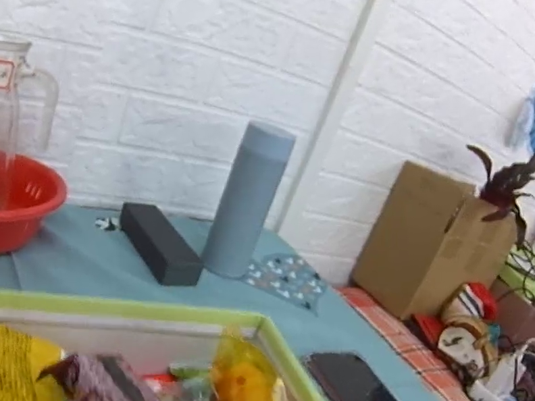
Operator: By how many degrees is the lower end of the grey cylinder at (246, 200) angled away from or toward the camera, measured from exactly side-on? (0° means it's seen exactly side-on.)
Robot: away by 17 deg
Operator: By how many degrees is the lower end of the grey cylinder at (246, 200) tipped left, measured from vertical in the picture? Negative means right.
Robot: 18
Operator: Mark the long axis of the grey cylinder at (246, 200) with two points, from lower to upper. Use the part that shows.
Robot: (221, 275) and (271, 126)
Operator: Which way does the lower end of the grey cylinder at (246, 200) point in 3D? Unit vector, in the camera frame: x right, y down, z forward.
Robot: x=-0.32, y=0.91, z=0.27
